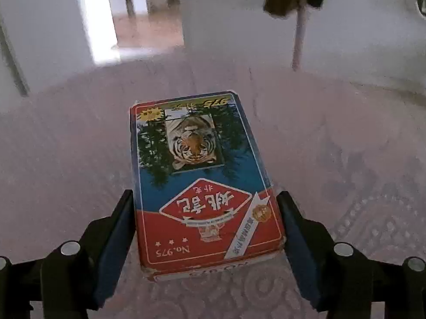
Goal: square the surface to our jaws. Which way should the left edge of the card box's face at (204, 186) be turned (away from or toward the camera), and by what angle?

turn it toward the camera by 2°

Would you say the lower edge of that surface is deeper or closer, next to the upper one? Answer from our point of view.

closer

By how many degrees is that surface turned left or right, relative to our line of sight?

left by 3°

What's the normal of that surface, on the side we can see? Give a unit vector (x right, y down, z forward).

[-0.01, -0.49, -0.87]

